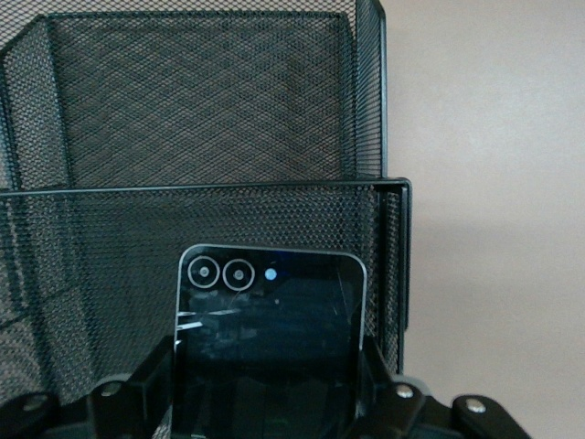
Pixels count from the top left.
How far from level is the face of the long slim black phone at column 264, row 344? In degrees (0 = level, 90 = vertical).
7°
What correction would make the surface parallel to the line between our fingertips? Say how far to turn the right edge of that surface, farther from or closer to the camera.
turn it farther from the camera by 1°
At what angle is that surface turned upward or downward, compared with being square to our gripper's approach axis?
upward by 4°
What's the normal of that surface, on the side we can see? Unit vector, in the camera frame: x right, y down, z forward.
[-0.01, 0.04, -1.00]
